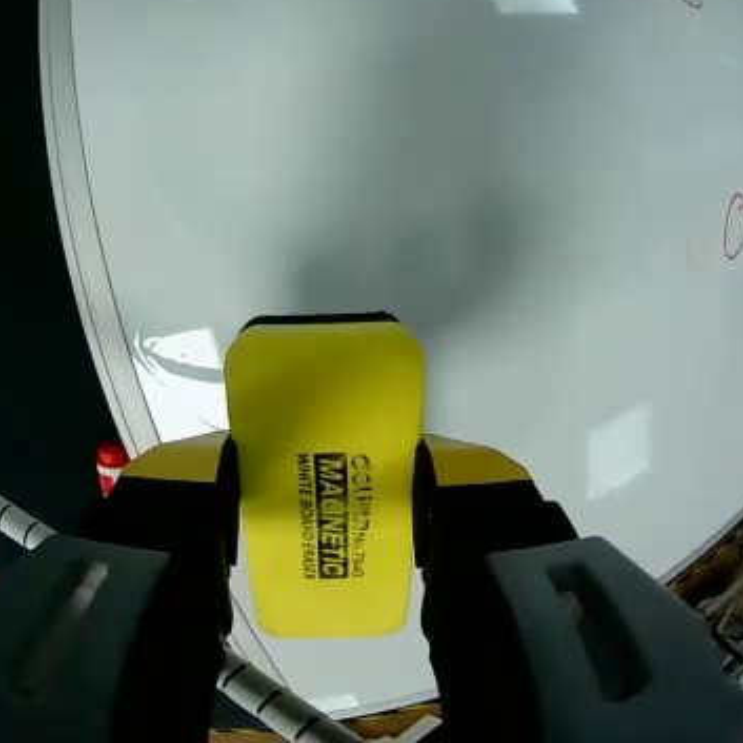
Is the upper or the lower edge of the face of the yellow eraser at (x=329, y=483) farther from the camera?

the lower edge

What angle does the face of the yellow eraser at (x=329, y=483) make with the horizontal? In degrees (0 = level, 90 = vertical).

5°

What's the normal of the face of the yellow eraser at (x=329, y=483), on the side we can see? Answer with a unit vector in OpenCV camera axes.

(0.11, 0.23, -0.97)

